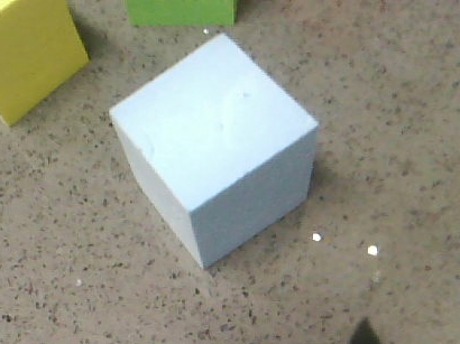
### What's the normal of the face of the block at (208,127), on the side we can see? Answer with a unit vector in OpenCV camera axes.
[-0.05, -0.50, -0.86]

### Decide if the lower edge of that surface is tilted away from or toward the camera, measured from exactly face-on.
Toward the camera

